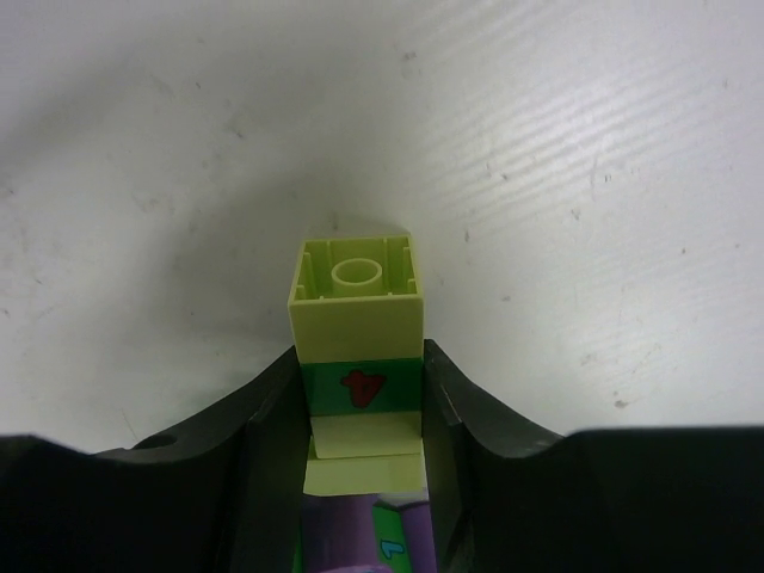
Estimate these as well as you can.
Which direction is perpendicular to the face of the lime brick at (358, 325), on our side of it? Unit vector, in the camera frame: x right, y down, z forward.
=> (0.04, 0.51, -0.86)
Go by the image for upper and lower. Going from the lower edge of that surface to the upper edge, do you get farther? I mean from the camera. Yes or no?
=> no
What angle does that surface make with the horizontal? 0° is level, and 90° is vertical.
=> 4°
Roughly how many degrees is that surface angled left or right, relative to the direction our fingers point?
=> 2° right
